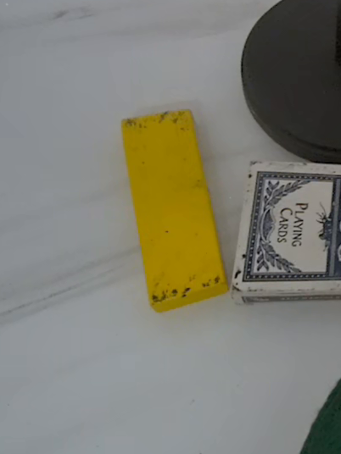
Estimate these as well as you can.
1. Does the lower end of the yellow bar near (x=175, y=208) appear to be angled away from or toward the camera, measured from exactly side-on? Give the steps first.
Ends: lower (x=193, y=303); upper (x=157, y=112)
Axis, upper to lower (right, down, forward): [0.18, 0.92, -0.35]
Result: toward
